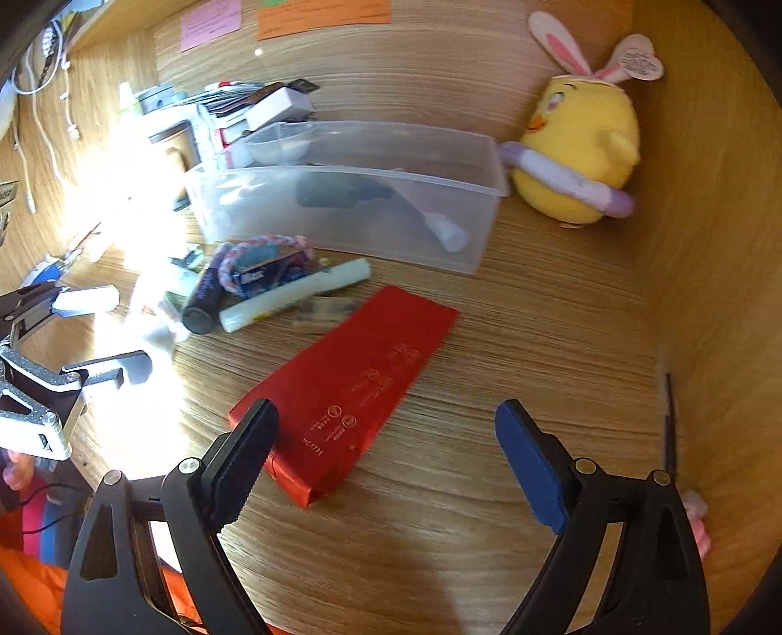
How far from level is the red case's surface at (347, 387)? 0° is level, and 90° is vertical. 11 degrees
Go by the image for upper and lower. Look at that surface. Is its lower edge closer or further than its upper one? closer
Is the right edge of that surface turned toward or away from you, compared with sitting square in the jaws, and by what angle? away by 5 degrees
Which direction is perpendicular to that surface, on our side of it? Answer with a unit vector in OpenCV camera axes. (0.11, -0.77, -0.63)
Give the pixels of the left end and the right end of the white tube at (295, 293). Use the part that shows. (222, 324) and (369, 264)
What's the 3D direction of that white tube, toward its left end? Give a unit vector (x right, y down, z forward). (-0.86, 0.38, -0.33)
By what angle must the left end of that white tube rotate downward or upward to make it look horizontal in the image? turn it up by 22 degrees
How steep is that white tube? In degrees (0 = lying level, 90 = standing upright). 1 degree
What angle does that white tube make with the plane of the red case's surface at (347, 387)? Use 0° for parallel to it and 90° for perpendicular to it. 10 degrees
